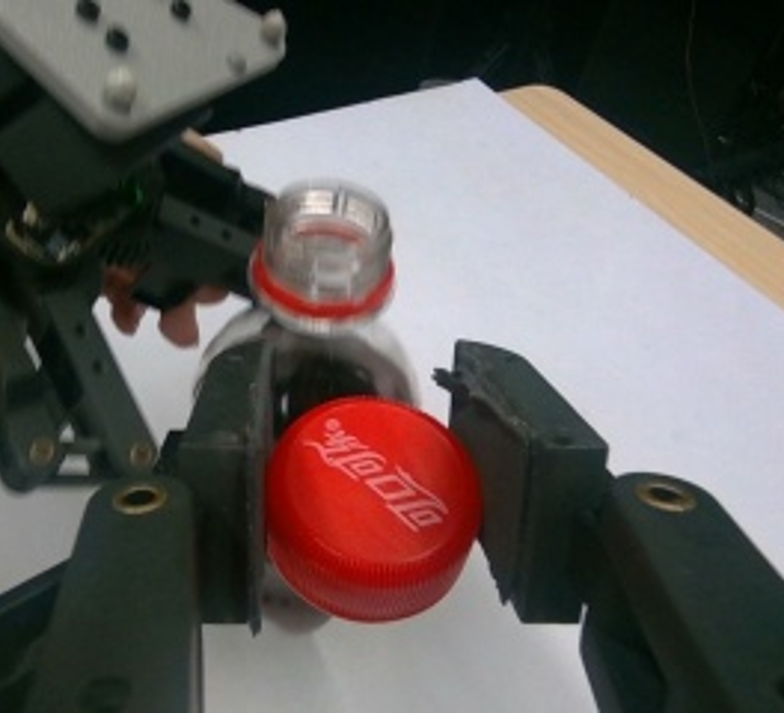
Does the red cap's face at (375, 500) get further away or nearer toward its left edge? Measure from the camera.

nearer

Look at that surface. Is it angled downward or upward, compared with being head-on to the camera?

upward

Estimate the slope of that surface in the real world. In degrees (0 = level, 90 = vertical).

4 degrees

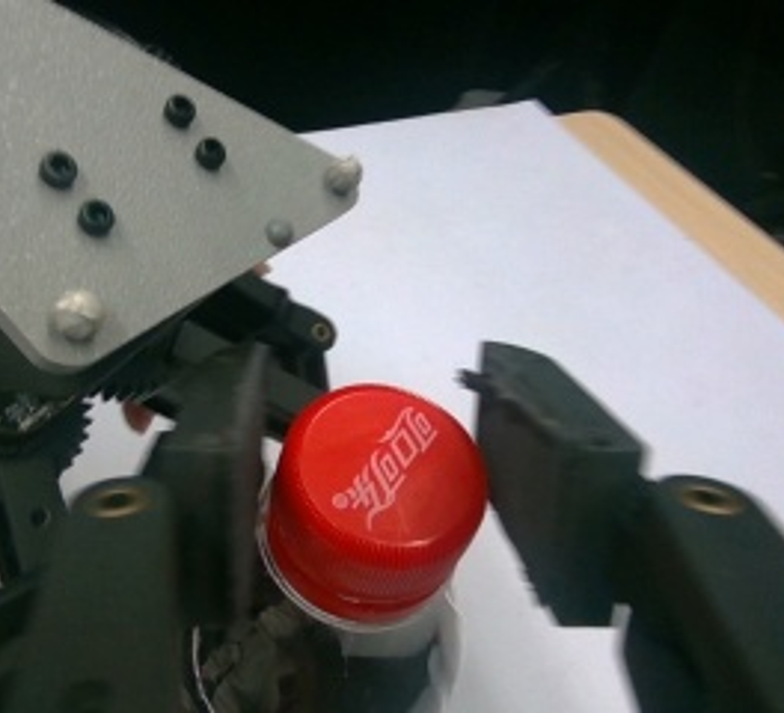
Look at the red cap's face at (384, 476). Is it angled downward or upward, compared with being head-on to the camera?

upward

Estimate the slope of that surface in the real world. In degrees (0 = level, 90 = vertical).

9 degrees

